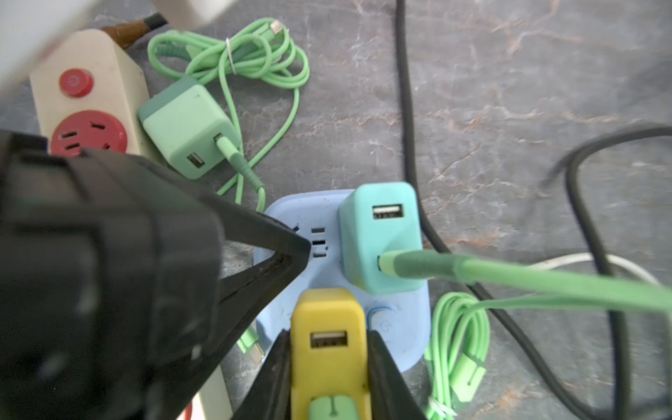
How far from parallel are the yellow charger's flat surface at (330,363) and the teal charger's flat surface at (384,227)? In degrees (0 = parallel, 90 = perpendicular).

5 degrees

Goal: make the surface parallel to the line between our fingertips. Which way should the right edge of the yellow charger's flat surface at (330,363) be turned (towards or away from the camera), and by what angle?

turn it away from the camera by 1 degree

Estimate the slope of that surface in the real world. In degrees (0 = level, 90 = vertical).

7 degrees

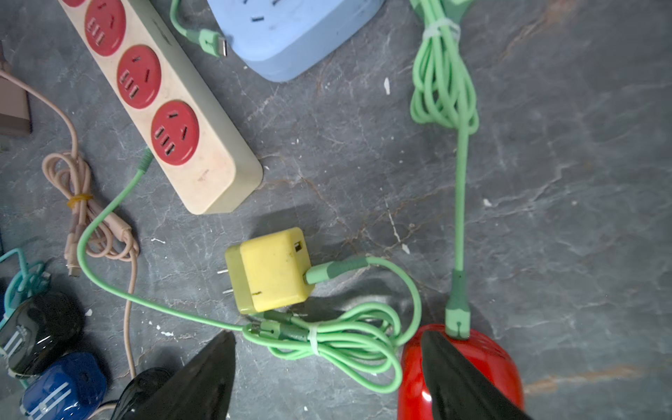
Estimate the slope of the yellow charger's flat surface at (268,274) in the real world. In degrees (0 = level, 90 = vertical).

1 degree

